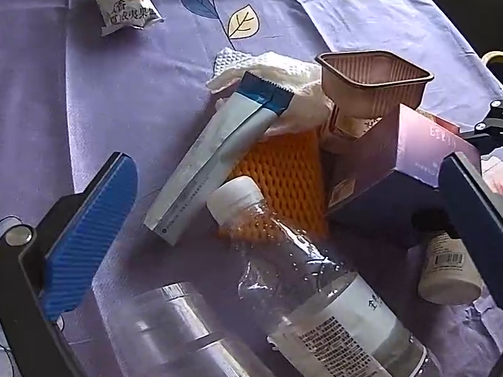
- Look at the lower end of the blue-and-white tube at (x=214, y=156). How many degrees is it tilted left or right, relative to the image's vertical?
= 39° left
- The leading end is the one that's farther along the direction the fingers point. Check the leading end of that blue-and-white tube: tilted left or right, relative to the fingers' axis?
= right
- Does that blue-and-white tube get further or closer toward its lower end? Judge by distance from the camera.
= closer
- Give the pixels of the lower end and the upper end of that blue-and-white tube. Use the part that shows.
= (x=152, y=231) and (x=277, y=80)
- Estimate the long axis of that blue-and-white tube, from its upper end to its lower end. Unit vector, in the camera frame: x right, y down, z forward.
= x=-0.56, y=0.77, z=-0.29
